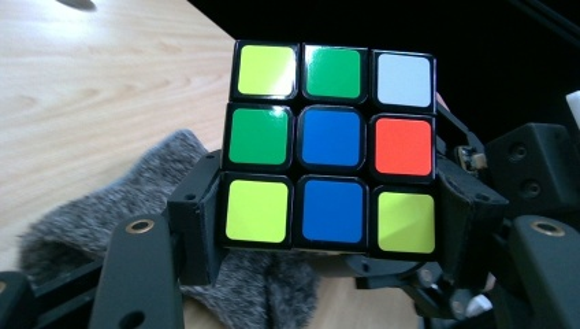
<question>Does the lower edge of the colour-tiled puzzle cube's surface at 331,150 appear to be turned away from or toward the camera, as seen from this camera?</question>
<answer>toward the camera</answer>
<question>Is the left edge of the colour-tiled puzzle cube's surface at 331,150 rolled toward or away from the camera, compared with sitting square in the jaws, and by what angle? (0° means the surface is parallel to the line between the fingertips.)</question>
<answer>away from the camera by 1°</answer>
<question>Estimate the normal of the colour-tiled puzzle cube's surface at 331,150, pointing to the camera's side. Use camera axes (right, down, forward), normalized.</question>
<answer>[-0.02, -0.13, -0.99]</answer>
